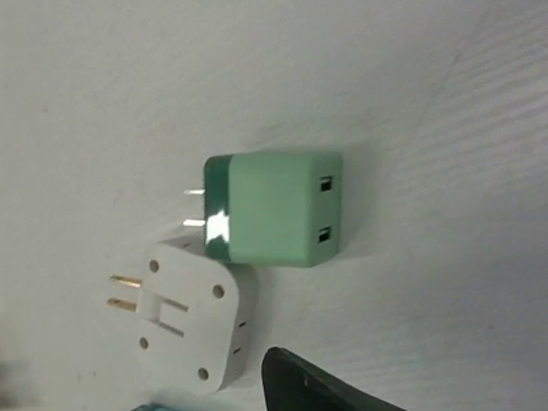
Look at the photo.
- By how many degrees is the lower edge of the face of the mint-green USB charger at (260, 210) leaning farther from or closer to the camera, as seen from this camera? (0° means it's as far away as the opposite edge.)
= Farther by 7 degrees.
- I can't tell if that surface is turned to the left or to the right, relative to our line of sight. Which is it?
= Left.
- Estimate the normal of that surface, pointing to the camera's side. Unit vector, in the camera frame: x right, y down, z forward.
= [-0.43, 0.10, -0.90]
